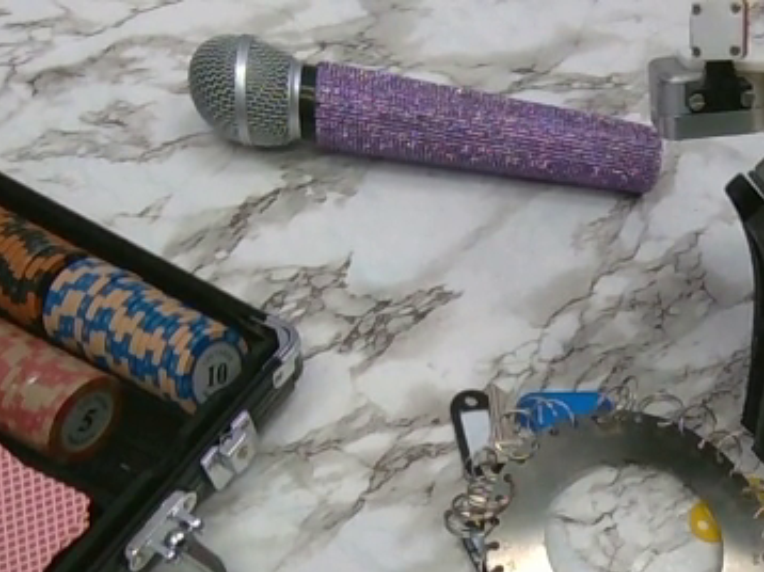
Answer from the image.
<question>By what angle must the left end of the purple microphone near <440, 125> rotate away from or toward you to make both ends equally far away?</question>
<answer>Turn it 4° away from me</answer>
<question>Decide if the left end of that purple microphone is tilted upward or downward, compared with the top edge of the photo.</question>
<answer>Up</answer>
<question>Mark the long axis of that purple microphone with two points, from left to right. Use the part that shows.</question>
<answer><189, 83> and <660, 162></answer>
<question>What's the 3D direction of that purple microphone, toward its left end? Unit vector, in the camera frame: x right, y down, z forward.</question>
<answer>(-1.00, -0.07, -0.02)</answer>
